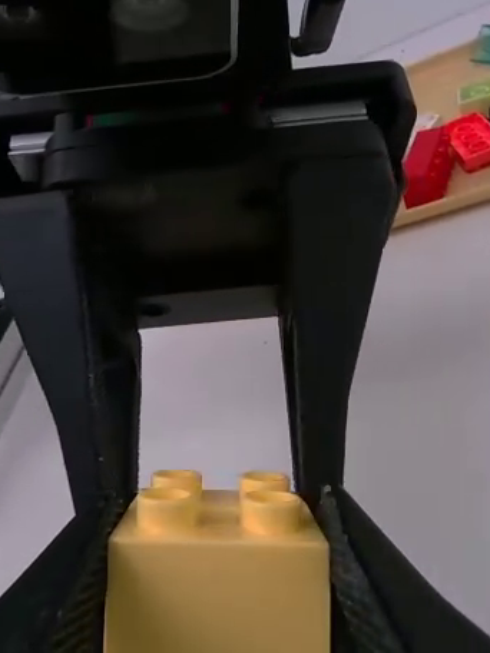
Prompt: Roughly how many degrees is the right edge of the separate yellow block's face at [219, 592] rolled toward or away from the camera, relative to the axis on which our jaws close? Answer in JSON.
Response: {"direction": "toward", "degrees": 1}

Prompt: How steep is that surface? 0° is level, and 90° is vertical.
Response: 55°

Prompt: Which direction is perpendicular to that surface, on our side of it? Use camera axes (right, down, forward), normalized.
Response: [0.04, 0.02, -1.00]

